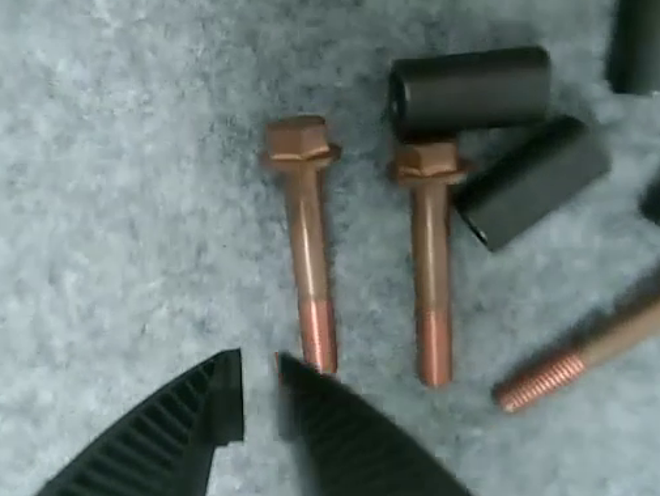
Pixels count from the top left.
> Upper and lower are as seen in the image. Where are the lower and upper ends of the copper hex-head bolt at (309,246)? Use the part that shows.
(321,374) and (296,116)
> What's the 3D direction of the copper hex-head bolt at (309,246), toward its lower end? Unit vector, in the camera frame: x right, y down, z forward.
[0.08, 0.91, 0.42]
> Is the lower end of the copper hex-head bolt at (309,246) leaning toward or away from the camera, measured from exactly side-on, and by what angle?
away by 26°
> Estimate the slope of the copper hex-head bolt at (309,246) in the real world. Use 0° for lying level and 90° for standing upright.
5°
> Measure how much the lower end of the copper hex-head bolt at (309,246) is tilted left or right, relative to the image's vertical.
right by 6°
